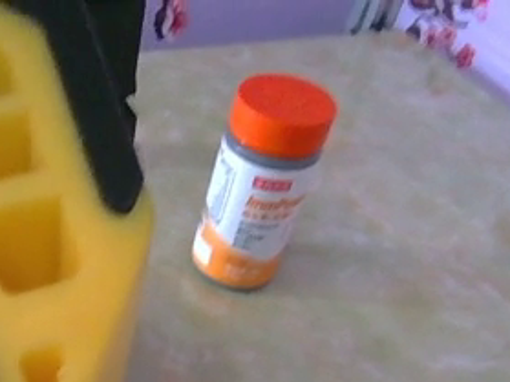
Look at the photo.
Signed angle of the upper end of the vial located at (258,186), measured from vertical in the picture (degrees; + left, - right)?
-20

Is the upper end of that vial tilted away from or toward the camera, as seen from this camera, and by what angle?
29 deg toward

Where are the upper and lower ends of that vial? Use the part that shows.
(298,77) and (222,285)

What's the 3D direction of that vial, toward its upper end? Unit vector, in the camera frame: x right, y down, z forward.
x=0.28, y=-0.83, z=-0.49

